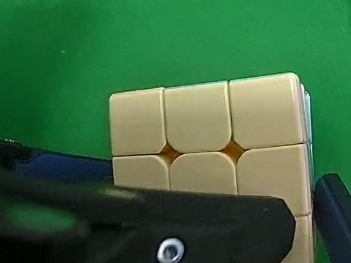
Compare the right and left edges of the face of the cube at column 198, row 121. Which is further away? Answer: Left
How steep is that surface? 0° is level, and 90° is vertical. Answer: 4 deg
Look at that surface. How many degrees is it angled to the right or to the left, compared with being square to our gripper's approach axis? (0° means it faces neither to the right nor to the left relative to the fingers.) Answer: 17 deg left
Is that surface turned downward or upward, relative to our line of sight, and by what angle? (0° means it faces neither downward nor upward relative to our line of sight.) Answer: 2 deg down
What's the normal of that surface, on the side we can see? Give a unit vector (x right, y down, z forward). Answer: x=-0.39, y=0.05, z=-0.92
